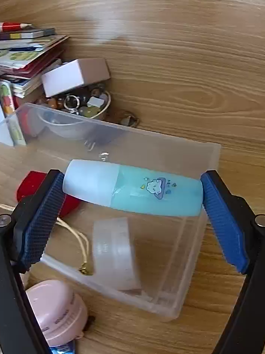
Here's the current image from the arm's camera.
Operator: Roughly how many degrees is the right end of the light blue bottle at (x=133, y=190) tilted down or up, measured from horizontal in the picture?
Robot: 10° down
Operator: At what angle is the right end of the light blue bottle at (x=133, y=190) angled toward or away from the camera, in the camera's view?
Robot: 1° toward
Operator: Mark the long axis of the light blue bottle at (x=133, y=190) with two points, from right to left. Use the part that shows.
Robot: (x=202, y=200) and (x=64, y=175)
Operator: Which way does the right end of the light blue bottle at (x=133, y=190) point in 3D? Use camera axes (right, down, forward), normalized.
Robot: x=0.98, y=0.18, z=-0.04
